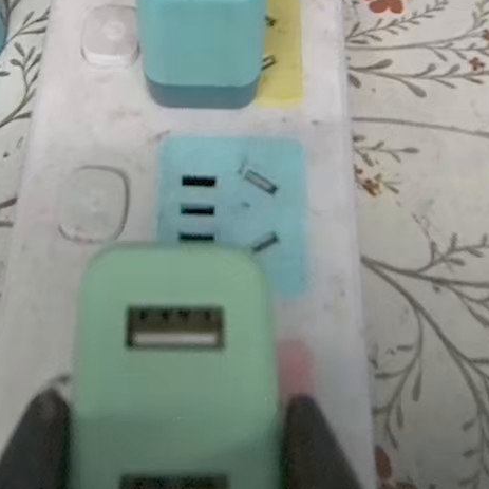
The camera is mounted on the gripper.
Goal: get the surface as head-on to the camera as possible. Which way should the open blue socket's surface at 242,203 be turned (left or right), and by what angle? Turn it 2 degrees left
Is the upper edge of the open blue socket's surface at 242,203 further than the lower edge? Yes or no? Yes
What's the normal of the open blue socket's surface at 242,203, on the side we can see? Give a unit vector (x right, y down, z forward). (0.03, -0.27, -0.96)
